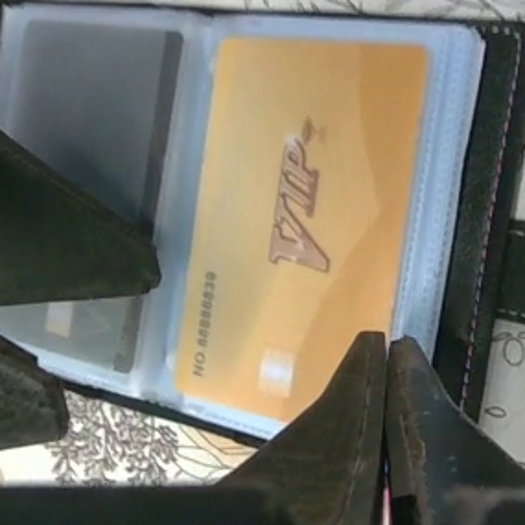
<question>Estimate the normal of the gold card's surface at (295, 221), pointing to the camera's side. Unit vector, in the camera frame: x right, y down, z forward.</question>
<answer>[-0.54, -0.01, -0.84]</answer>
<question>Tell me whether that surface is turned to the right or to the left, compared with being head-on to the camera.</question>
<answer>left</answer>
